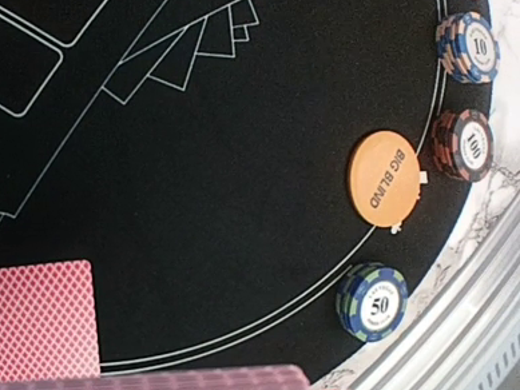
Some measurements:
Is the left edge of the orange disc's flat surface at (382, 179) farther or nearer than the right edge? nearer
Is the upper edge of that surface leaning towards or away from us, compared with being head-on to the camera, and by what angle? 4° towards us
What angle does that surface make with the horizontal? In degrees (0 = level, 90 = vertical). 2°
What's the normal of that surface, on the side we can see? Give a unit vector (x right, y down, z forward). x=0.41, y=0.07, z=-0.91
